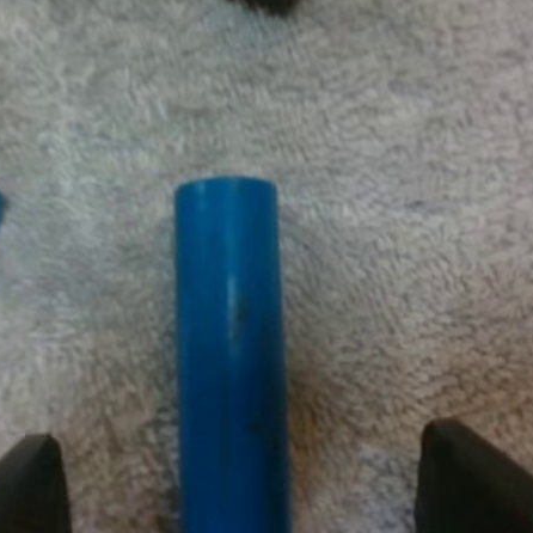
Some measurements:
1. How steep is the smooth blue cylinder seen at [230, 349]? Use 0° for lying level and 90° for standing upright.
0°.
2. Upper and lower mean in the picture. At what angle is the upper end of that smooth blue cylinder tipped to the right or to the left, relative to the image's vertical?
0°.
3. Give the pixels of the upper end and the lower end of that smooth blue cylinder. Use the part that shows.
[230, 178] and [230, 532]
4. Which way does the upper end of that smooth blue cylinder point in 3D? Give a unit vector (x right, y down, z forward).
[-0.01, -0.99, 0.16]
